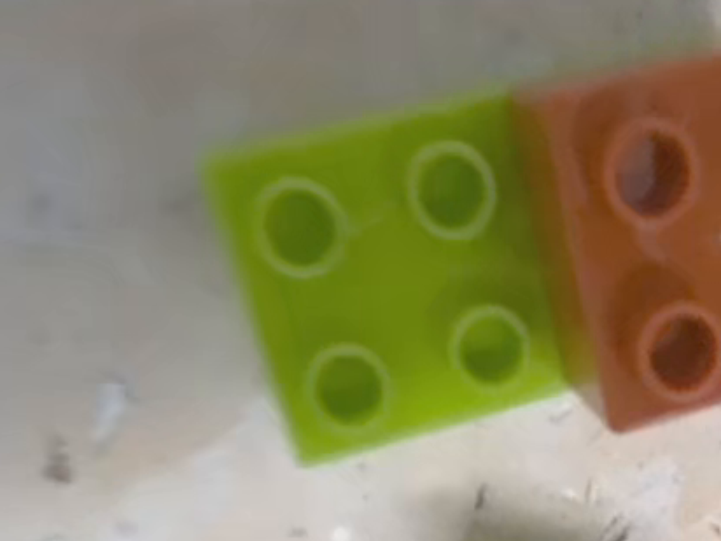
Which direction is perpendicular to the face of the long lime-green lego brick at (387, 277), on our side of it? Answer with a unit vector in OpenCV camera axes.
[0.05, 0.16, -0.99]
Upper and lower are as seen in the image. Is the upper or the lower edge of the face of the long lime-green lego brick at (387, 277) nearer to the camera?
upper
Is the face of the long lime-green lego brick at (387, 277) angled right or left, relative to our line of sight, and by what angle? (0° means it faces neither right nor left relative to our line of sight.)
right by 4°
